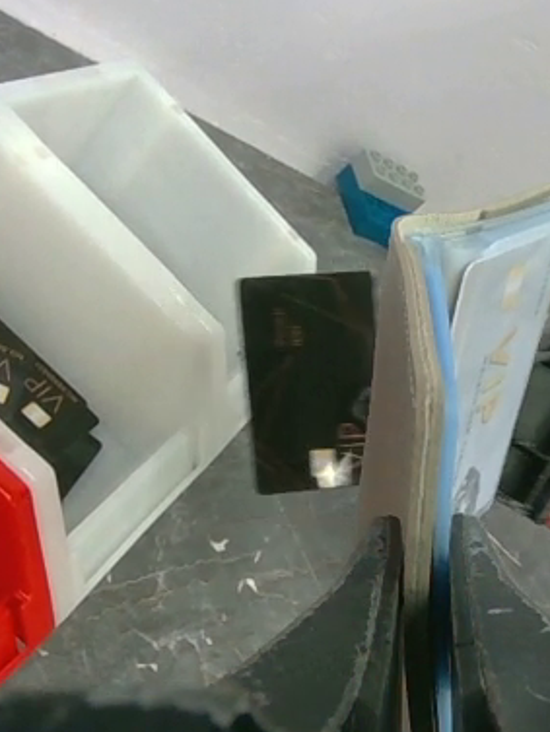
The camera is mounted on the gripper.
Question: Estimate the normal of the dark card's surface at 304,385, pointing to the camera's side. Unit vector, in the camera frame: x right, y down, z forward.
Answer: (-0.06, 0.03, -1.00)

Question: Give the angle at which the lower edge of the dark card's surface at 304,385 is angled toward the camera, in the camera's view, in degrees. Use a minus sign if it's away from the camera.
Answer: -3

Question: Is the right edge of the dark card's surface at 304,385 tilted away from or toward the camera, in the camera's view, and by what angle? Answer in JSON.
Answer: {"direction": "toward", "degrees": 2}

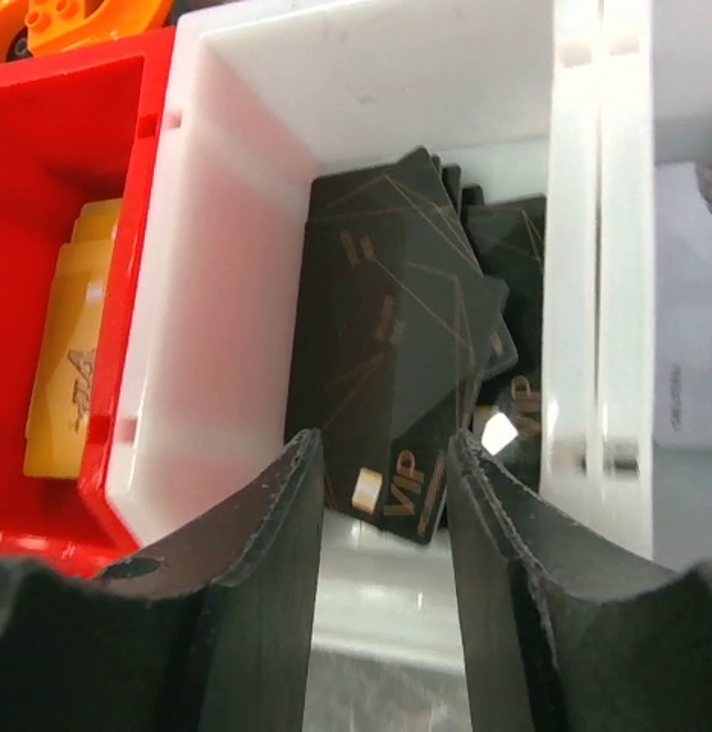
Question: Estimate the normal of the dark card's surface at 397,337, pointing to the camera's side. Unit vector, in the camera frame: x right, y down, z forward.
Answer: (-0.53, -0.19, -0.82)

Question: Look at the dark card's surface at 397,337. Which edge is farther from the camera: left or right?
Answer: the left edge

